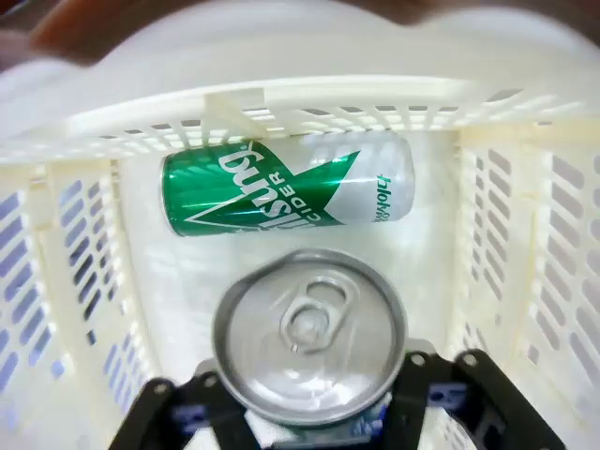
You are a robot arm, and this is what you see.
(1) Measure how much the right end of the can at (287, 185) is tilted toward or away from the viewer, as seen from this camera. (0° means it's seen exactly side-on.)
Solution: 4° toward.
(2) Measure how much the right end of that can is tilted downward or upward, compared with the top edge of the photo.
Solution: 5° up.
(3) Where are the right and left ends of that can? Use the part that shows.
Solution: (414, 175) and (162, 198)
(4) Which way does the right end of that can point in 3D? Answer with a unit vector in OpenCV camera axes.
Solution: [1.00, -0.08, -0.04]
